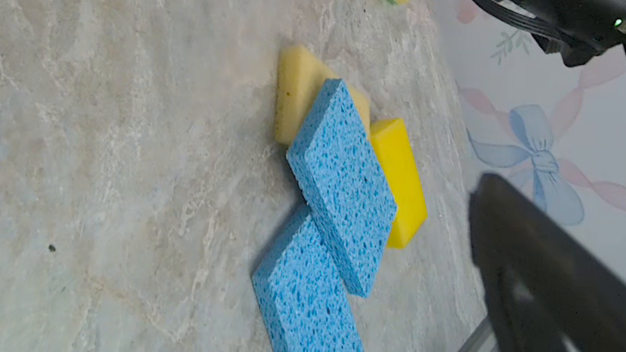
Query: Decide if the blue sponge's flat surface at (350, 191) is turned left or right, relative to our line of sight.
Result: Right
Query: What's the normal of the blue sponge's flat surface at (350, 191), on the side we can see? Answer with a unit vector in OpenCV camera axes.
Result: x=0.84, y=0.07, z=-0.54
